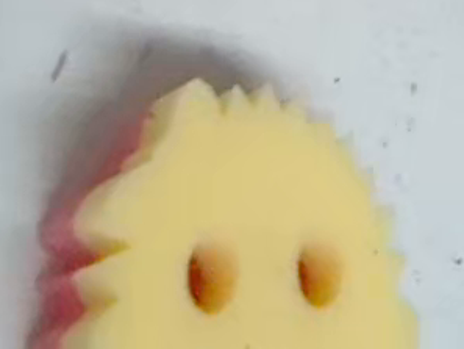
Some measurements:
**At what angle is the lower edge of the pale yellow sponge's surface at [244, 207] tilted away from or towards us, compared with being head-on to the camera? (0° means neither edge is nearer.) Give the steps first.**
Normal (right, down, forward): x=0.52, y=-0.18, z=-0.83
Result: Towards us by 11 deg.

